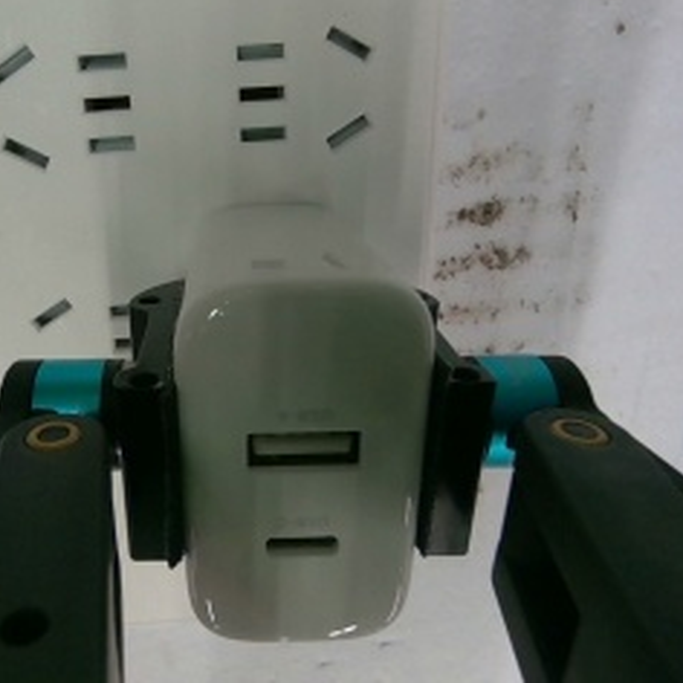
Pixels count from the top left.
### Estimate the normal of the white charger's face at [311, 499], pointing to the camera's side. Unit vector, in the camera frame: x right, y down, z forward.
(0.18, 0.32, -0.93)

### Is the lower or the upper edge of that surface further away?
the lower edge

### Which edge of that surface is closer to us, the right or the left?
the left edge

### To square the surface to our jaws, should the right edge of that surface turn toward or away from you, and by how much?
0°

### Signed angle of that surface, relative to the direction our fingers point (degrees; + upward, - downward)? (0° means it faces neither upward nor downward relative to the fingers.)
0

